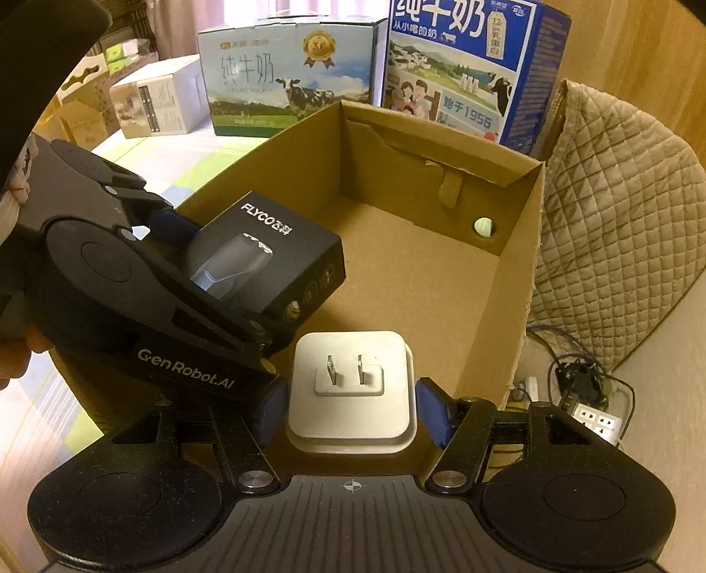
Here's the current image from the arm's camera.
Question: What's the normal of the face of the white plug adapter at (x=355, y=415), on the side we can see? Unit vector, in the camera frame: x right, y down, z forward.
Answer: x=-0.08, y=-0.62, z=-0.78

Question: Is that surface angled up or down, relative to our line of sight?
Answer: up

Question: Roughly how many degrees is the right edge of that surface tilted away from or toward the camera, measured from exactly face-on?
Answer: 4 deg toward

